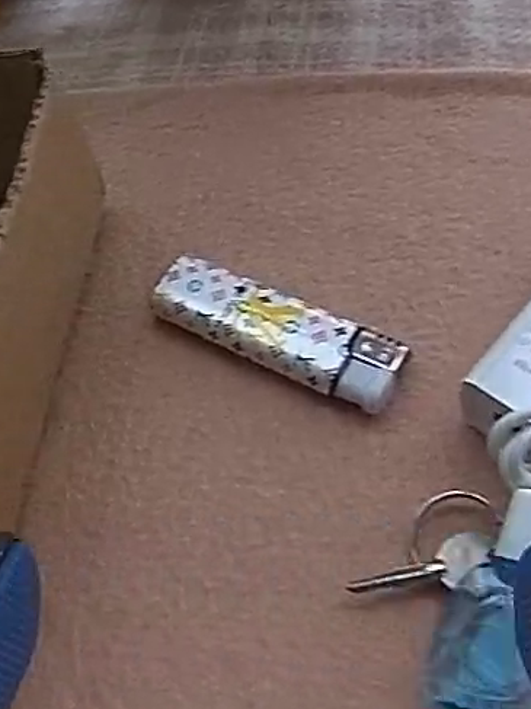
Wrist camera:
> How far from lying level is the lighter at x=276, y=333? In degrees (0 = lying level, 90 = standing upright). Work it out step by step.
Ends: right x=394, y=386; left x=157, y=279
Axis, left to right (right, down, forward): (0.82, 0.38, -0.42)
Up: (-0.18, -0.54, -0.83)
Result: 0°
